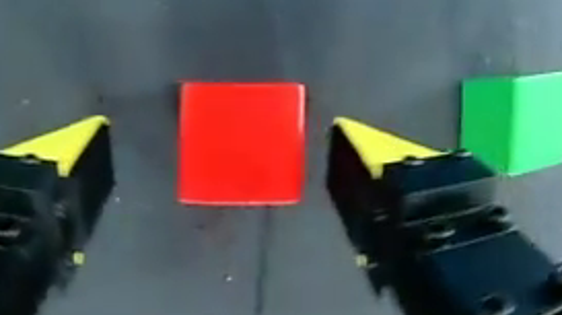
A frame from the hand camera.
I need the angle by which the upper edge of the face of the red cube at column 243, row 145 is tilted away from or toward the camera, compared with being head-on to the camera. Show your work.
Normal (right, down, forward): x=0.16, y=0.20, z=-0.97
Result: Toward by 10°.
